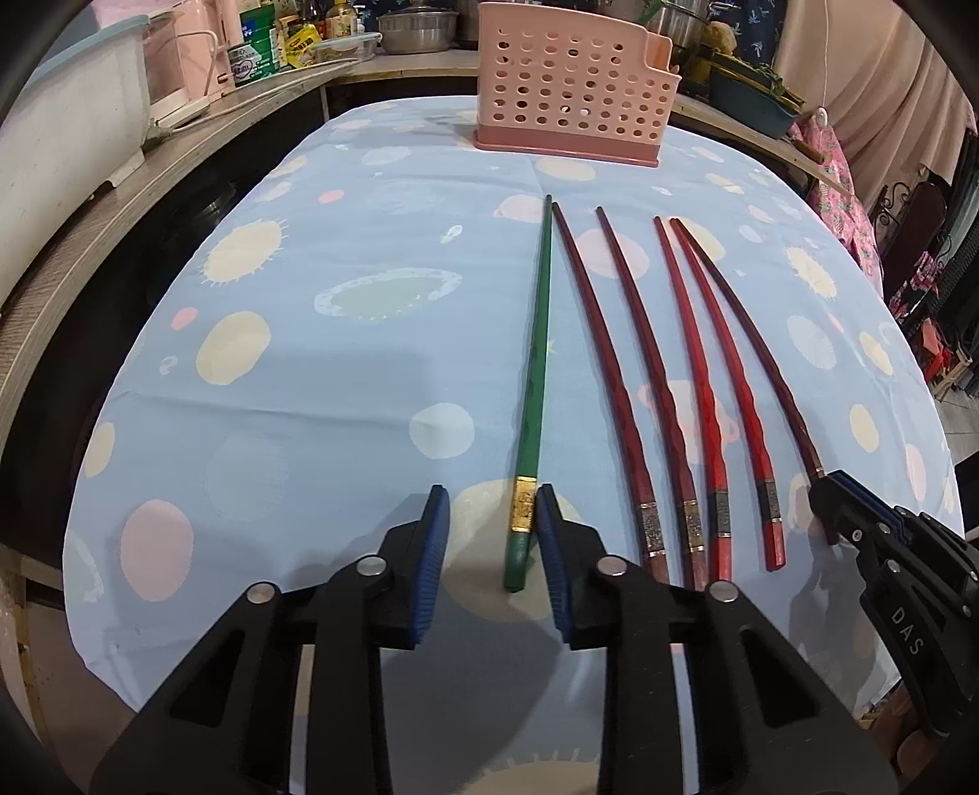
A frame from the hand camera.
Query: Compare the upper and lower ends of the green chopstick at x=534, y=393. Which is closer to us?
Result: Lower
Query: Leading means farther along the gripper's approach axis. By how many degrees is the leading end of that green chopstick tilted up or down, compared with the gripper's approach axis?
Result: 43° up
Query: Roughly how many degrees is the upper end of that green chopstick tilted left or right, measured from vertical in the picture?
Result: 5° right
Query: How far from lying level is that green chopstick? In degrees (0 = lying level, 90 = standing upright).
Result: 0°
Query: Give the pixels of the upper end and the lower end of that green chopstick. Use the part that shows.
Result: x=548, y=194 and x=511, y=592
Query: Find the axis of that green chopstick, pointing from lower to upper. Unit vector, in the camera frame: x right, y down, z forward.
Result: [0.14, -0.85, 0.51]
